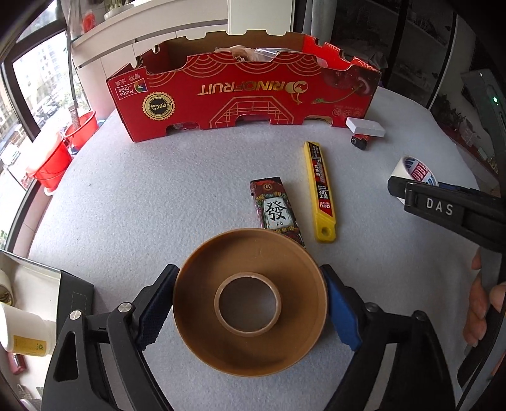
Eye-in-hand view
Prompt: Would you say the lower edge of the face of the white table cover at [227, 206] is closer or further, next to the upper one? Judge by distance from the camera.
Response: Closer

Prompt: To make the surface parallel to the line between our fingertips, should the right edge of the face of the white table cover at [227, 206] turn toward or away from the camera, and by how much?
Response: Turn it away from the camera by 1°

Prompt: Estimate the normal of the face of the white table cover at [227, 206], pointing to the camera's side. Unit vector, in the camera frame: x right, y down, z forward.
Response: x=0.03, y=-0.55, z=-0.84

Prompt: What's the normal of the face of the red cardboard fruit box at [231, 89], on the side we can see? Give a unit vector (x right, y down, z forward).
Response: x=0.13, y=0.85, z=-0.51

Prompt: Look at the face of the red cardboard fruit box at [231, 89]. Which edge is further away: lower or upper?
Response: The lower edge

